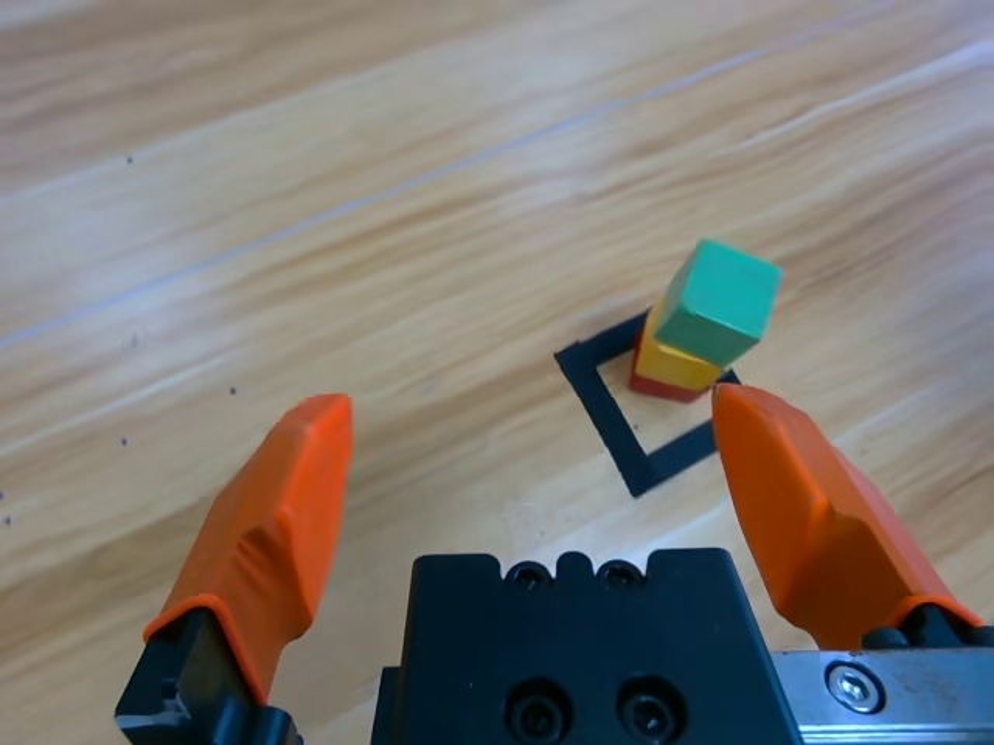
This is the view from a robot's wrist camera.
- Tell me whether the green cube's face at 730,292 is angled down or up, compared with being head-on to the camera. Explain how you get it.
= Normal (right, down, forward): x=0.04, y=-0.33, z=-0.94
Result: up
